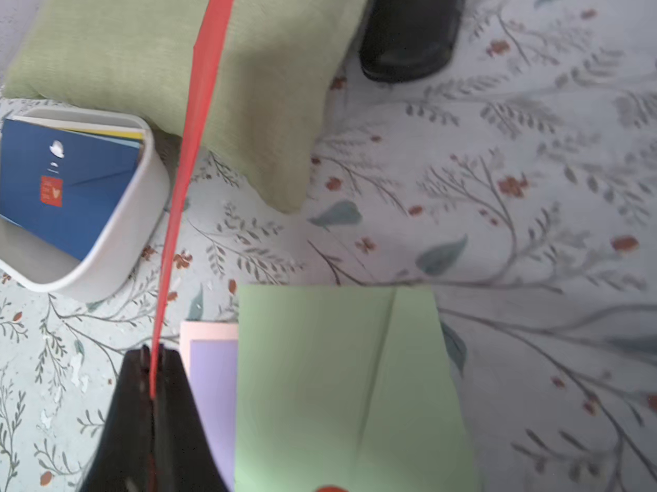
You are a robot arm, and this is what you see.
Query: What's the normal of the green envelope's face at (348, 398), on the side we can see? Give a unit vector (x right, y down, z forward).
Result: x=-0.08, y=-0.42, z=-0.91
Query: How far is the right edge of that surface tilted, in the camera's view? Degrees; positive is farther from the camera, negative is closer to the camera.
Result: -3
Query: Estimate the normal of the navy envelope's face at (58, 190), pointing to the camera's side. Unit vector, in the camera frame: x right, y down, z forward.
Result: x=-0.21, y=0.15, z=-0.97
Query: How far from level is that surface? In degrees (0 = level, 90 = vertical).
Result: 34°
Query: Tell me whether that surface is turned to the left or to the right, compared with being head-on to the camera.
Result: left
